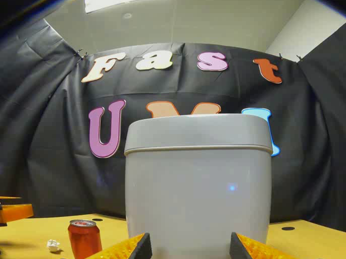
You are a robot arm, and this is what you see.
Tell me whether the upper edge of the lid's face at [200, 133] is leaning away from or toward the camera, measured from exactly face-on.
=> away from the camera
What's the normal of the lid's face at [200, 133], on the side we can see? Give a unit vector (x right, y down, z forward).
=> (-0.20, -0.36, -0.91)
